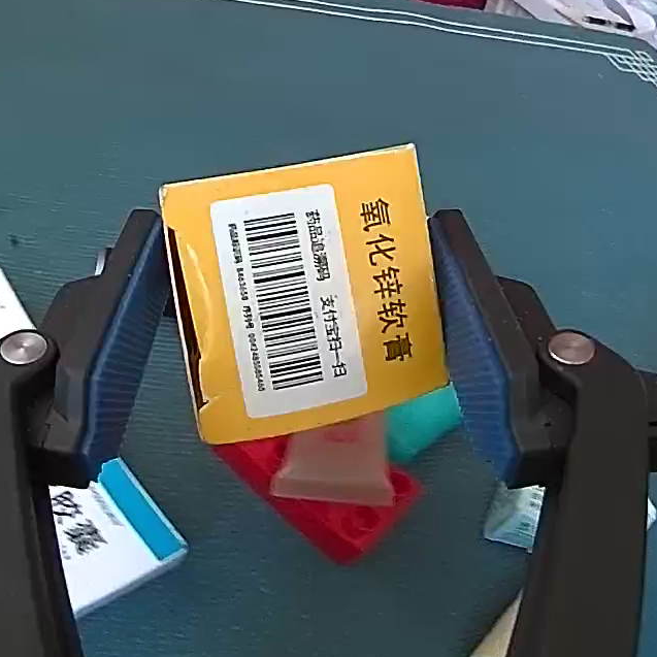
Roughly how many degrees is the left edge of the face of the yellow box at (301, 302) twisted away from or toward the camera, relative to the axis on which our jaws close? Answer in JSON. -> {"direction": "toward", "degrees": 4}
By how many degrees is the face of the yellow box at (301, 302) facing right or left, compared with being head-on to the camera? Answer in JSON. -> {"direction": "right", "degrees": 6}
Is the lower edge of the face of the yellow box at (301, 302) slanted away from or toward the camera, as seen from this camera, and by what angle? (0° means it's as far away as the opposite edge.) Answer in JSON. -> {"direction": "away", "degrees": 1}
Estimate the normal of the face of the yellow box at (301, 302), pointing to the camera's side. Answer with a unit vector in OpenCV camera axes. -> (0.15, 0.06, -0.99)
